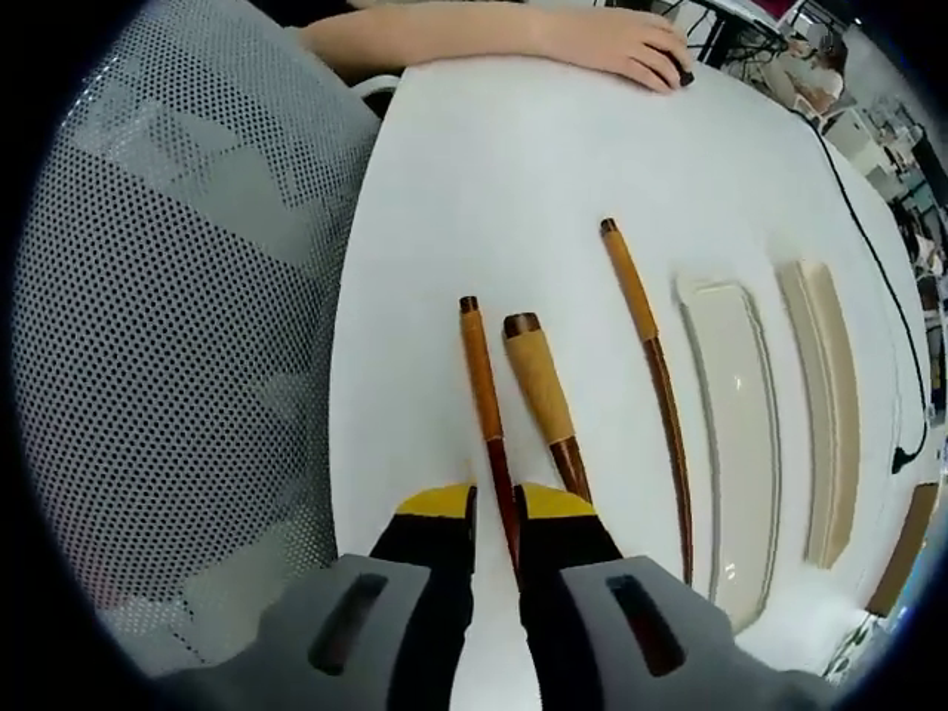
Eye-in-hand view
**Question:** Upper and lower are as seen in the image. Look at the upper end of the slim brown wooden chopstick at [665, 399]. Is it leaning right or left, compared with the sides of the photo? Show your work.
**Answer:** Ends: upper [604, 220]; lower [687, 584]
Result: left

